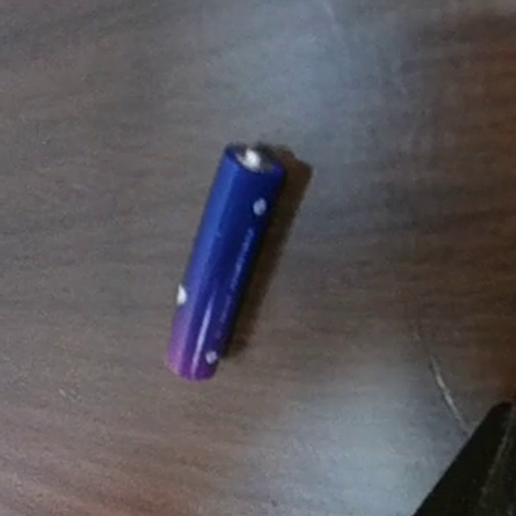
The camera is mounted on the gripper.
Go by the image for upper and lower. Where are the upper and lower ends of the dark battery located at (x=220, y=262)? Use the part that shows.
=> (x=260, y=150) and (x=185, y=378)
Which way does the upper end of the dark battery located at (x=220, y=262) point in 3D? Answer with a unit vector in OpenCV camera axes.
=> (0.32, -0.81, -0.48)
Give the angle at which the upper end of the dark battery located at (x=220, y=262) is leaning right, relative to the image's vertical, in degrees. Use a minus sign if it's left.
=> 18
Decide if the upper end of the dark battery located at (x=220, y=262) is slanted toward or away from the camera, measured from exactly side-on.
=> Toward the camera
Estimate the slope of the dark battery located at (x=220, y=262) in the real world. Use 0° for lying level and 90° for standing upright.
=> 0 degrees
